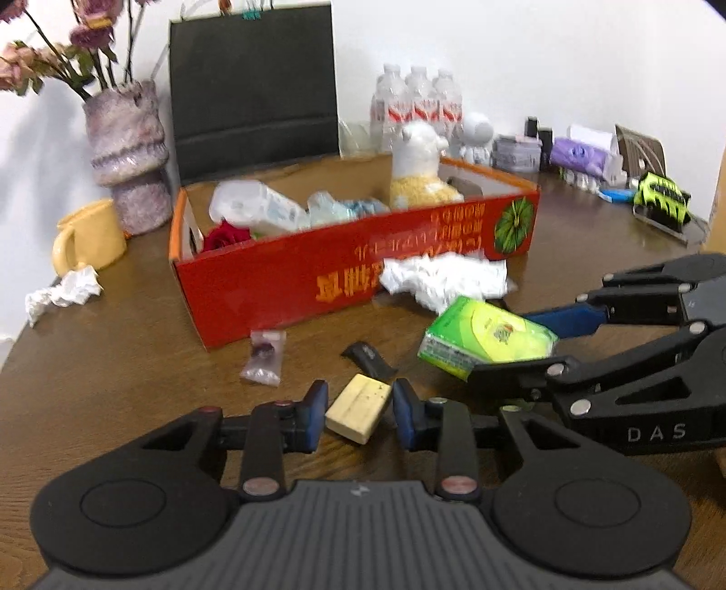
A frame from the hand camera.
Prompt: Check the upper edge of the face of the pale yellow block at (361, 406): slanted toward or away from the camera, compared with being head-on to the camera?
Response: away from the camera

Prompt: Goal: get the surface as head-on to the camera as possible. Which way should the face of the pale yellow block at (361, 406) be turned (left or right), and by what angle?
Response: 0°

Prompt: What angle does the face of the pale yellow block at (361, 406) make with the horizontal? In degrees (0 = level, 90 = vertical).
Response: 8°

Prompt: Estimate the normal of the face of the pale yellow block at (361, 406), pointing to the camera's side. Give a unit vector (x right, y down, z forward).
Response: x=0.00, y=-0.76, z=-0.65

